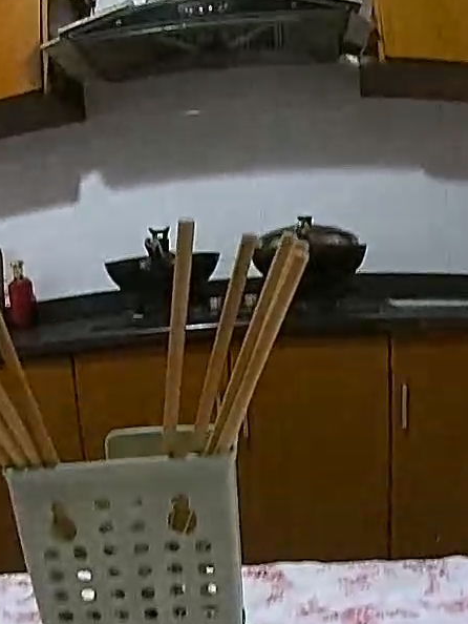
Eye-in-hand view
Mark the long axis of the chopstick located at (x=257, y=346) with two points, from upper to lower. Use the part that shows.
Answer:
(x=298, y=238) and (x=218, y=456)
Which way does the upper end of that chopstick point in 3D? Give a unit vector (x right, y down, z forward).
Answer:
(0.29, -0.88, -0.37)
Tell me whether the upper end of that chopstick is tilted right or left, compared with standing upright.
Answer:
Right.
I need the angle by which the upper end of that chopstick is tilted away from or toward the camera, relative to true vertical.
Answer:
Toward by 20 deg.
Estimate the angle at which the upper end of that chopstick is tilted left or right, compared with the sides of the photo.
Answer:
Right by 20 deg.
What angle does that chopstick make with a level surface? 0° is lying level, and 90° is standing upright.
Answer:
62 deg.
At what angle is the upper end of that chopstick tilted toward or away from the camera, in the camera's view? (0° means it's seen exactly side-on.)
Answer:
Toward by 25 deg.
